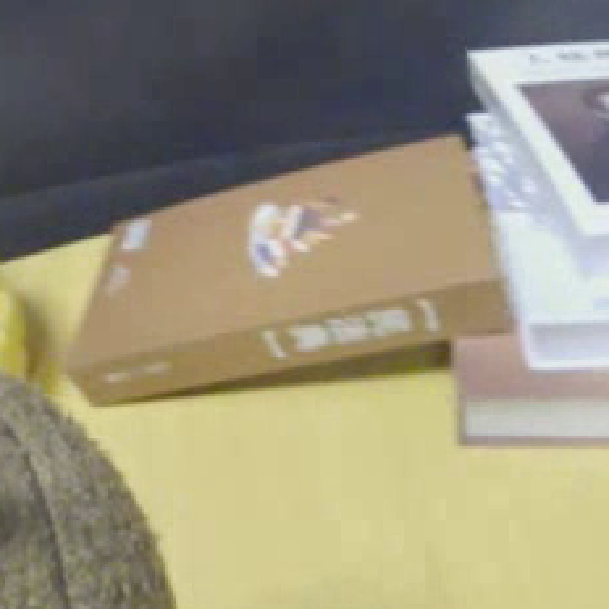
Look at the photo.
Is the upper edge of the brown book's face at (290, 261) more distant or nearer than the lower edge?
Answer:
more distant
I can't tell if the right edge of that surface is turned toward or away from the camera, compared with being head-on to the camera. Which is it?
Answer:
toward
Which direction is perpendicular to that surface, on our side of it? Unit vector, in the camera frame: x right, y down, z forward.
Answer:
x=-0.33, y=-0.73, z=-0.60
